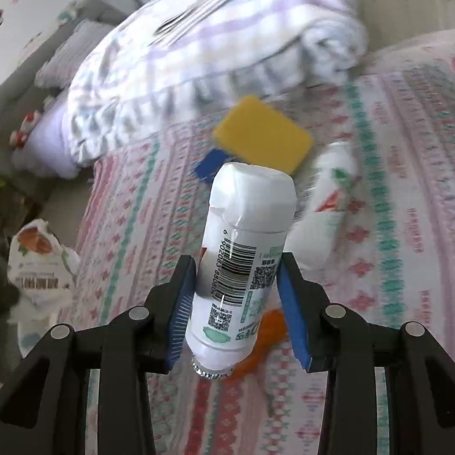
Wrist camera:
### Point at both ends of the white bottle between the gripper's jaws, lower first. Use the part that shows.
x=212, y=380 and x=260, y=163

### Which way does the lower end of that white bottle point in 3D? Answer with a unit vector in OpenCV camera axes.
(-0.18, 0.93, 0.32)

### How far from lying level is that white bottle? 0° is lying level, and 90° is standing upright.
35 deg

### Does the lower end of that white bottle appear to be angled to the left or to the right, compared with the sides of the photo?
left

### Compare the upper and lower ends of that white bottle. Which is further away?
lower

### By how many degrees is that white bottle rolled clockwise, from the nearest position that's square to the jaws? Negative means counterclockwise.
11

